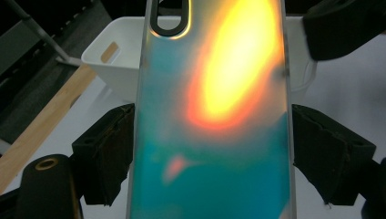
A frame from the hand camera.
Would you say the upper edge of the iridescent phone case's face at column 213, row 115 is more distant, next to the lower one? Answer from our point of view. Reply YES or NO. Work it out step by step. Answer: Normal (right, down, forward): [0.00, -0.18, -0.98]
Result: YES
